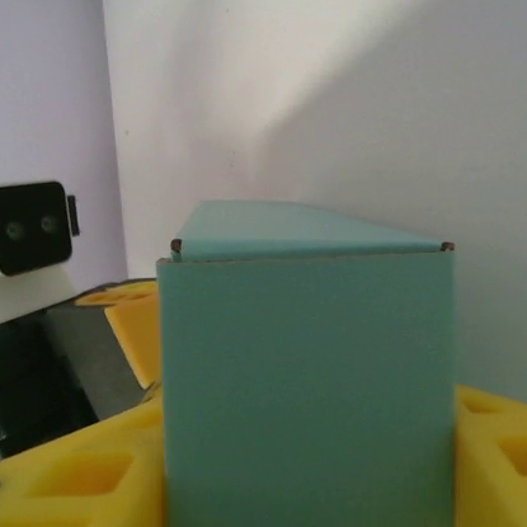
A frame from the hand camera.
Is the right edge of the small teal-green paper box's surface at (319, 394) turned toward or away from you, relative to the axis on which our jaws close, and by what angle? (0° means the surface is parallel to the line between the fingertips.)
6 degrees away from me

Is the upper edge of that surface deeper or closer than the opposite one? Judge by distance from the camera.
Closer

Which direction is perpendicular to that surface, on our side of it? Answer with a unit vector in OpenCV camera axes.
x=0.02, y=0.16, z=-0.99

